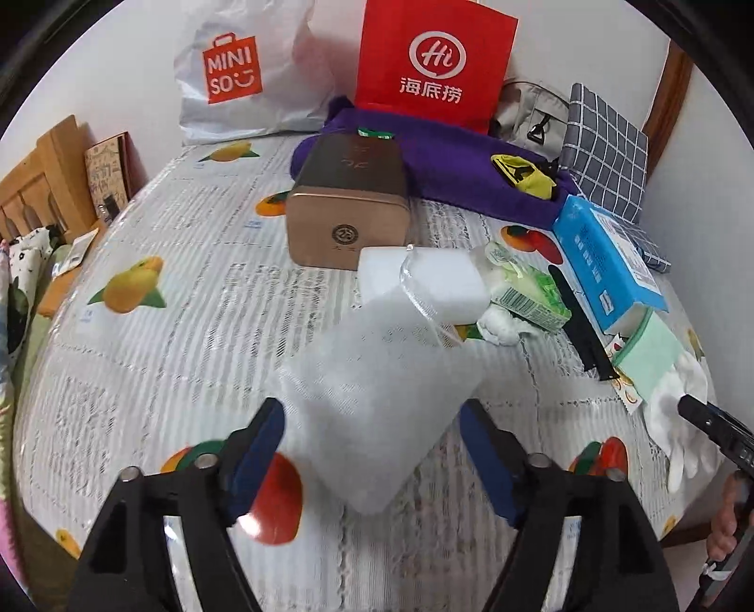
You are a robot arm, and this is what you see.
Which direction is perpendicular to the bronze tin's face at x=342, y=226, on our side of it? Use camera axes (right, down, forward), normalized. [0.00, 0.76, -0.65]
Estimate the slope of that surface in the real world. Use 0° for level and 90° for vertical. 87 degrees
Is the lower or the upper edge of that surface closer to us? upper
